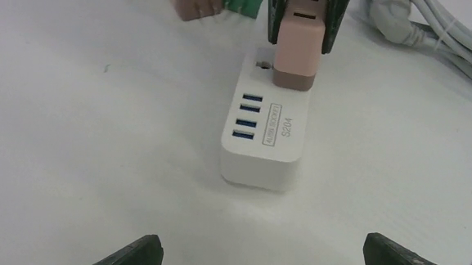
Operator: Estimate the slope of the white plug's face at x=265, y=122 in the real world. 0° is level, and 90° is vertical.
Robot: 2 degrees
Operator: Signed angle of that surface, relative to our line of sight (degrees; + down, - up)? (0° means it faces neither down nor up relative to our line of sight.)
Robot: -38
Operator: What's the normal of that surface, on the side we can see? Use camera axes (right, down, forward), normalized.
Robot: [0.00, -0.60, -0.80]
